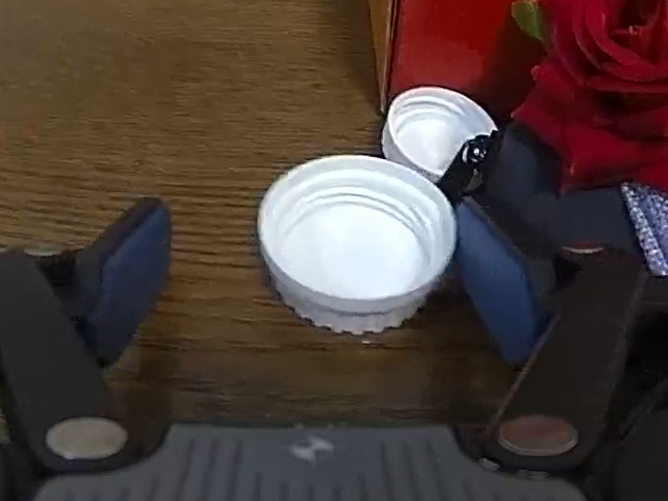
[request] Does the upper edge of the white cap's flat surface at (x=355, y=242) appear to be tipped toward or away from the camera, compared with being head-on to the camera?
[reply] Away.
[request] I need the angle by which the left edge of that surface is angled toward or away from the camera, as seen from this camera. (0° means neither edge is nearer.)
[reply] Toward by 2 degrees.
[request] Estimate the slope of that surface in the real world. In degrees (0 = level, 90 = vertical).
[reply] 27 degrees.
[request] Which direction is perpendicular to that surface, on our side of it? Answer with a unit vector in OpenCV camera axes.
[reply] [0.01, -0.21, -0.98]
